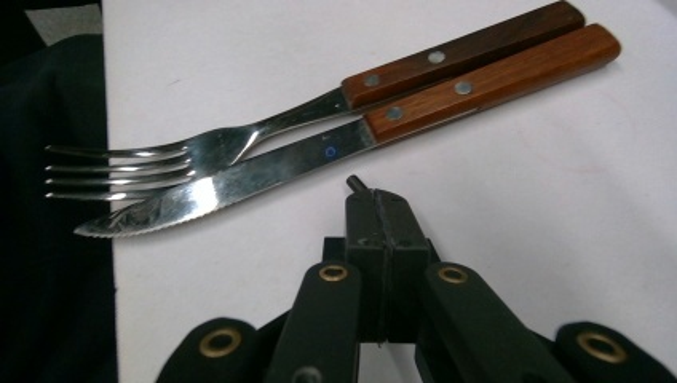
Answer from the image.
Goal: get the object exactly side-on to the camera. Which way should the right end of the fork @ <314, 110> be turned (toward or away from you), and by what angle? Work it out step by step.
Ends: right <582, 10>; left <54, 209>
Axis, left to right (right, down, forward): x=0.93, y=-0.36, z=0.02
Result: turn it toward me by 4°
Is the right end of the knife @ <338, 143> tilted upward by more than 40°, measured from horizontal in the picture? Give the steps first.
Ends: right <618, 38>; left <80, 242>
Result: no
